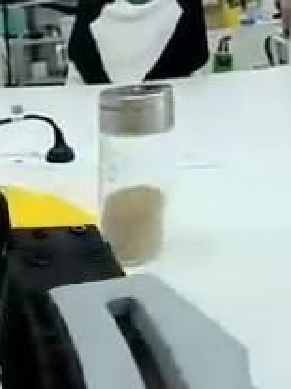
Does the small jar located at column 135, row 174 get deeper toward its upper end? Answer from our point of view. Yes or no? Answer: no
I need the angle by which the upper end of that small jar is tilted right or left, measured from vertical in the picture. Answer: right by 2 degrees
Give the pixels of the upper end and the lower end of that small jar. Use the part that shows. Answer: column 134, row 84 and column 128, row 263
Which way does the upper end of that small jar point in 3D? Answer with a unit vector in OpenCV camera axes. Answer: x=0.00, y=-0.91, z=-0.42
